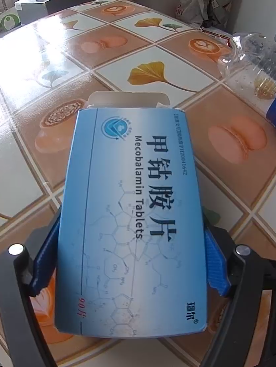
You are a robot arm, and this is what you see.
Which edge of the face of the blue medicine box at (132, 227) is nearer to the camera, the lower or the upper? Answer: Lower.
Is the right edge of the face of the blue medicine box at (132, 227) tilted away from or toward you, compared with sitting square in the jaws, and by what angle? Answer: Toward by 1°.
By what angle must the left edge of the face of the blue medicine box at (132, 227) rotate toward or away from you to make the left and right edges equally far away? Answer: Turn it away from me by 2°.
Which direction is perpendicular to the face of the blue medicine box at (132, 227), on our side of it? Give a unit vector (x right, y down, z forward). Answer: [0.05, -0.43, -0.90]
